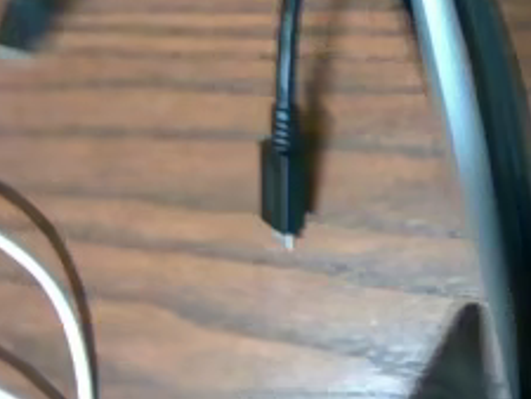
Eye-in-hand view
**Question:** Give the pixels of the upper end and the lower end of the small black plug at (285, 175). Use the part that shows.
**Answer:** (285, 102) and (285, 249)

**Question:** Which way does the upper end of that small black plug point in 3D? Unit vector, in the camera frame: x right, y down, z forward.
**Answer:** [-0.02, -1.00, -0.06]

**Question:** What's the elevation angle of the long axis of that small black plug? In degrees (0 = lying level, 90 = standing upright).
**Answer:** 1°

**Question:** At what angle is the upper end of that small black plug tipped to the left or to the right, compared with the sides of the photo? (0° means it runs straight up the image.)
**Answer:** 0°

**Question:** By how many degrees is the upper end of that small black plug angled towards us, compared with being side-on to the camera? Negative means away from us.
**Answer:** 2

